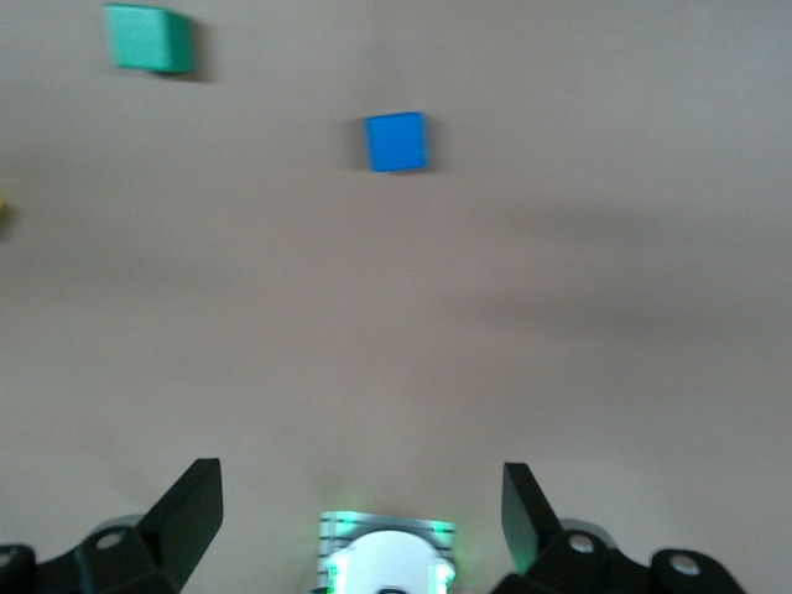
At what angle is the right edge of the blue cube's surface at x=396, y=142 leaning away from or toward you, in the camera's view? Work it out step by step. Normal (right, down, forward): [-0.04, 0.37, -0.93]
Result: 2 degrees toward.
